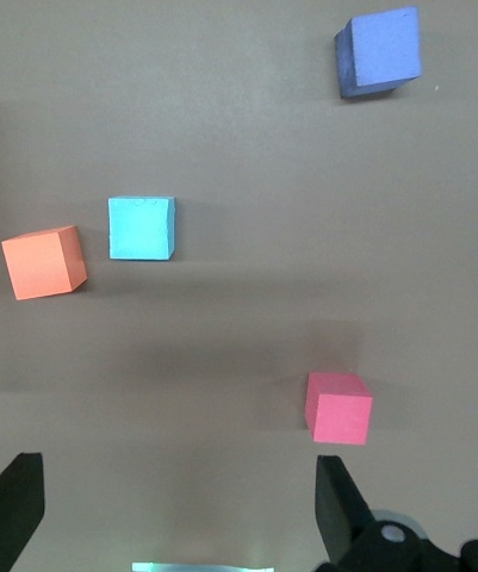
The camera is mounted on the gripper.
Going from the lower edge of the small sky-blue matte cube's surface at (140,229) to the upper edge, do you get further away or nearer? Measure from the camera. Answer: Nearer.
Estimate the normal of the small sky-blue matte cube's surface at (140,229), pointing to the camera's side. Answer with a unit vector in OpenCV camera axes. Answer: x=0.03, y=0.26, z=-0.96
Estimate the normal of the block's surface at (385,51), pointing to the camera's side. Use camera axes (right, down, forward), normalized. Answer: x=-0.02, y=0.25, z=-0.97
